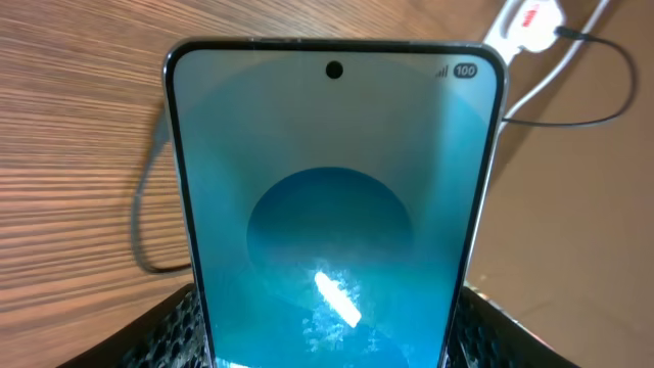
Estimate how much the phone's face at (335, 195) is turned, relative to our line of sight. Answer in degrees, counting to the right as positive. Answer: 1
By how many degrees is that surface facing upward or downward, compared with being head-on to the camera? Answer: 22 degrees down
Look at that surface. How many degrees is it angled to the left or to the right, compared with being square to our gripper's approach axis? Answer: 0 degrees
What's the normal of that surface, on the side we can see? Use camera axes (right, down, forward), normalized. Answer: x=0.00, y=0.35, z=-0.94
